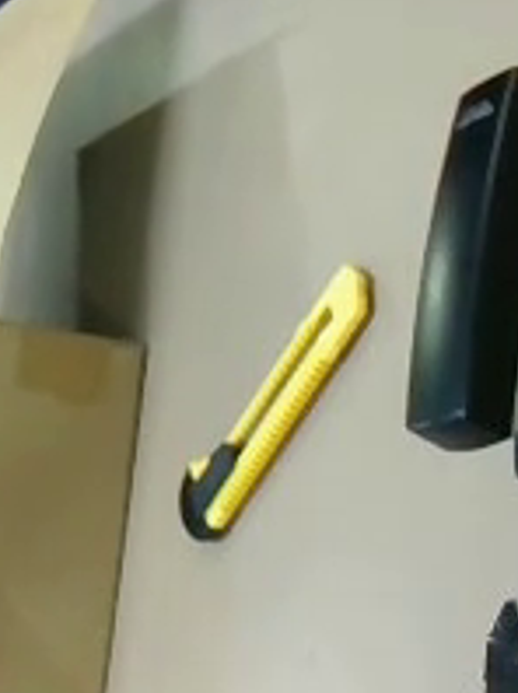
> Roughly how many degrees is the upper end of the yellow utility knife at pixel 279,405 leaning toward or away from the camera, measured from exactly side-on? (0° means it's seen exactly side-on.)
33 deg toward the camera.
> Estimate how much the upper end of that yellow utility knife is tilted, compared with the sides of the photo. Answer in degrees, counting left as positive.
-36
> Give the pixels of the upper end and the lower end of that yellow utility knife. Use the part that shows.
370,276 and 187,532
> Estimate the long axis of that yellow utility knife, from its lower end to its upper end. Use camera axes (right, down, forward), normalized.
(0.48, -0.71, -0.51)
